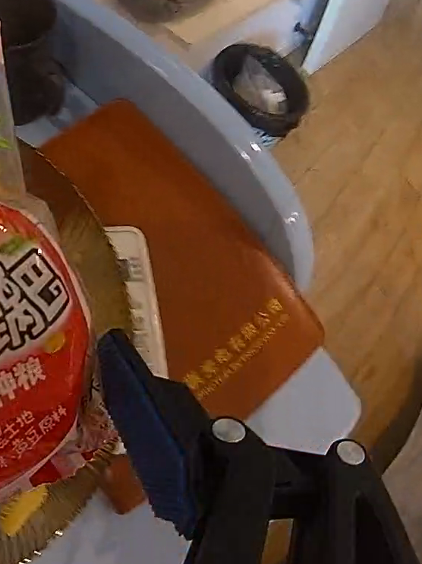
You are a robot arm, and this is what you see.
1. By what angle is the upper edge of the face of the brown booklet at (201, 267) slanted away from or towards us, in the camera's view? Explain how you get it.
Normal (right, down, forward): [0.30, -0.34, -0.89]
Result: away from us by 22°
